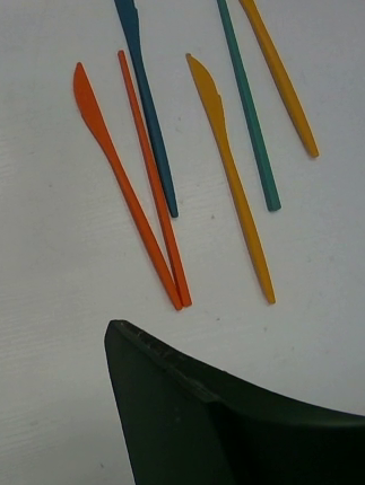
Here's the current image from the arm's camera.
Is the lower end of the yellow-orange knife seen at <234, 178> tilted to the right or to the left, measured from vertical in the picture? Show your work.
Ends: lower <270, 303>; upper <195, 50>
Result: Right

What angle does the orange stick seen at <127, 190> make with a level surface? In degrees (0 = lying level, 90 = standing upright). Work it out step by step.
Ends: lower <180, 309>; upper <70, 68>
Axis, upper to lower (right, down, forward): x=0.40, y=0.92, z=0.08
Up: x=0.42, y=-0.10, z=-0.90
Result: 0 deg

